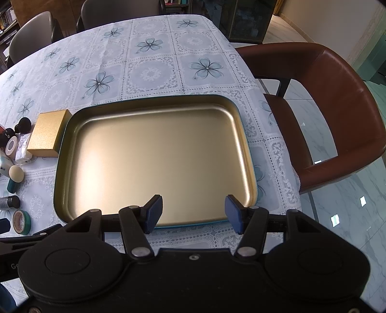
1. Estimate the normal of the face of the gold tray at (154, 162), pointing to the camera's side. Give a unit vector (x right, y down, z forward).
(0.05, -0.39, -0.92)
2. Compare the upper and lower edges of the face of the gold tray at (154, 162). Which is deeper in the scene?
the upper edge
